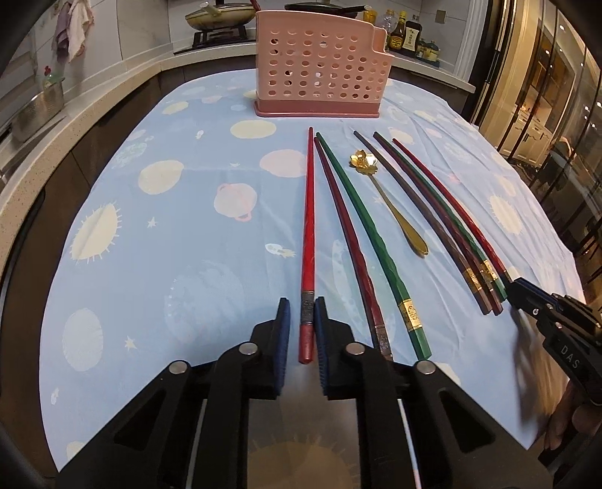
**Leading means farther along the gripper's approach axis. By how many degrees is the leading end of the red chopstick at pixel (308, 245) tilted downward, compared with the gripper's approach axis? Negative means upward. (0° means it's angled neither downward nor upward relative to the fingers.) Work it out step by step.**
Ends: upper (311, 127); lower (304, 363)
Axis, lower to upper (right, down, forward): x=0.04, y=-0.82, z=0.57
Fingers: x=-0.01, y=-0.27, z=0.96
Result: -40

